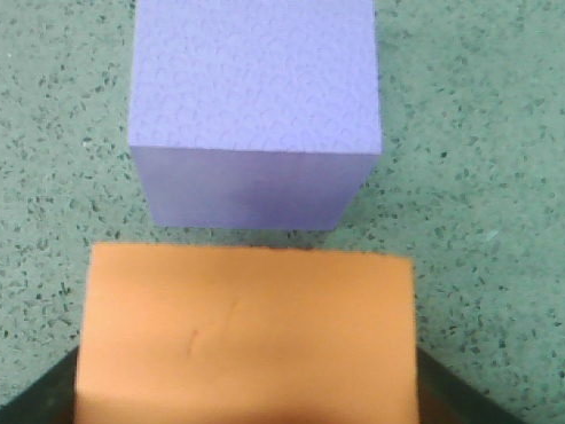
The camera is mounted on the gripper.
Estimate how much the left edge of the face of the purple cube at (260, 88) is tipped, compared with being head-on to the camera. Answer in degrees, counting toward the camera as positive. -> 3
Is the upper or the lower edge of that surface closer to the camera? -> the lower edge
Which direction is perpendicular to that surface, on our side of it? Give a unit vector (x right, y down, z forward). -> x=0.09, y=-0.36, z=-0.93
